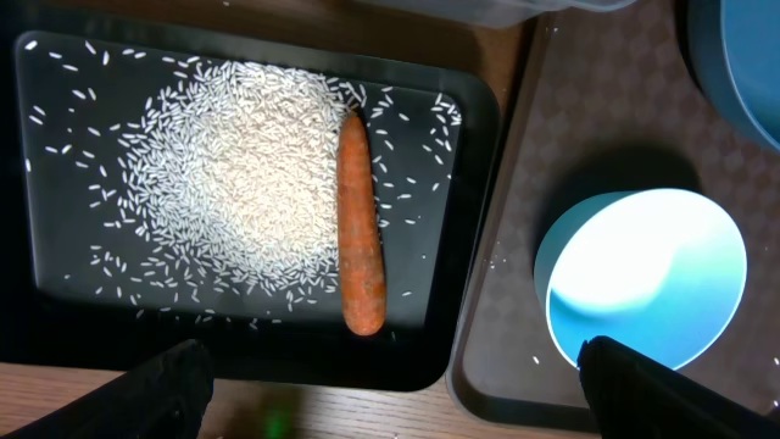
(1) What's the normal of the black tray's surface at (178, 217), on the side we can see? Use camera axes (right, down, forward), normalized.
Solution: (0.07, 0.27, -0.96)
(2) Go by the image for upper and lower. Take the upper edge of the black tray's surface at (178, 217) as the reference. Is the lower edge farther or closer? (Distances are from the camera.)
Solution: farther
